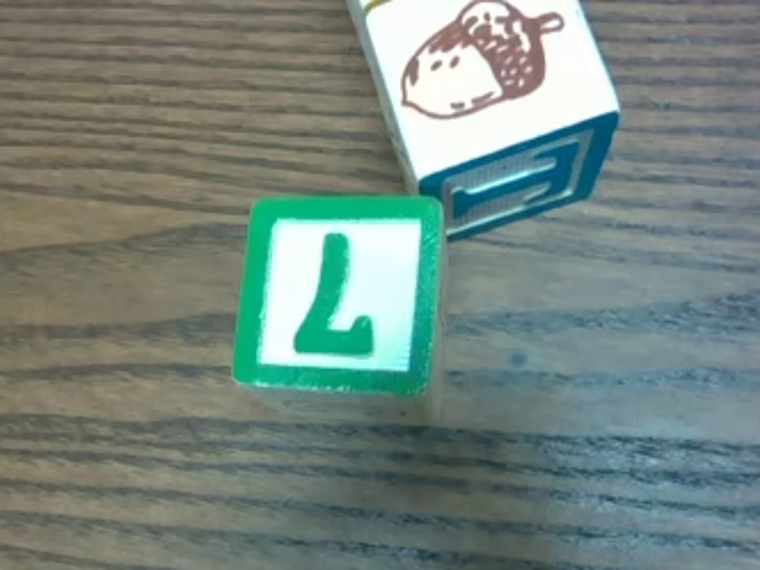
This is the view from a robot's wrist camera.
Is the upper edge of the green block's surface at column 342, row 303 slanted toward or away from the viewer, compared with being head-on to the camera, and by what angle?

18 degrees away.

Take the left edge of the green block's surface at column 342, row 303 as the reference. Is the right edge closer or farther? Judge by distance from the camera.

Closer.

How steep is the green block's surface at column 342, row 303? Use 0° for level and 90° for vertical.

0 degrees.

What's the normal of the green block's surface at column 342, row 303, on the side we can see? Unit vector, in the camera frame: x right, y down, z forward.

[-0.11, -0.32, -0.94]

